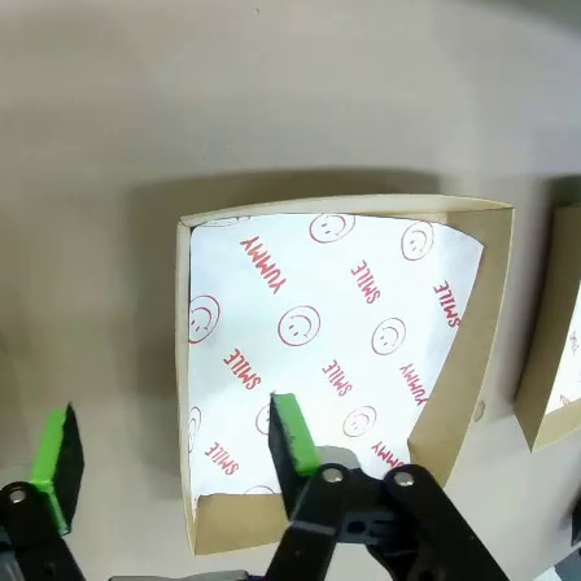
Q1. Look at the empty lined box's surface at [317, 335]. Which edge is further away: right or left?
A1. The right edge.

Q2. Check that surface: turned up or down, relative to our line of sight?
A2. Down.

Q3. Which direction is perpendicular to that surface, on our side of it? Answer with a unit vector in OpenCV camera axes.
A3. x=0.37, y=0.35, z=-0.86

